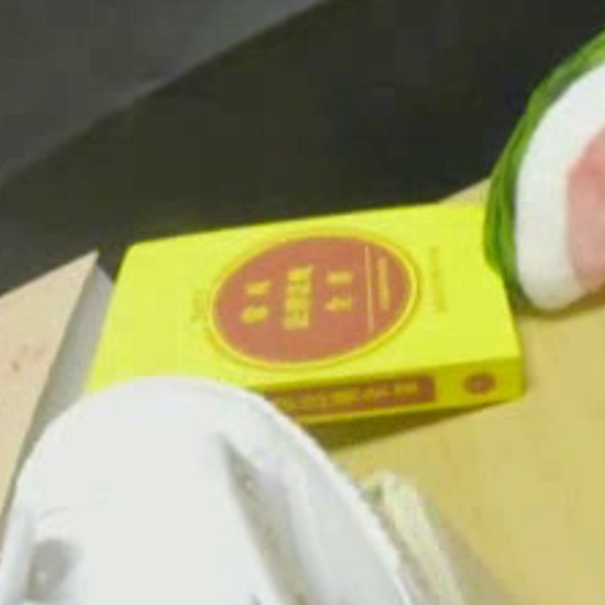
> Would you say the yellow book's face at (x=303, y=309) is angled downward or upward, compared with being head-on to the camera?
up
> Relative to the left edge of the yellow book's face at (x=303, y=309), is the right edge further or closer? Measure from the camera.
closer
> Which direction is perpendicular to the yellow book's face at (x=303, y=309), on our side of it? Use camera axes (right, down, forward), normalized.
(-0.18, -0.70, -0.69)
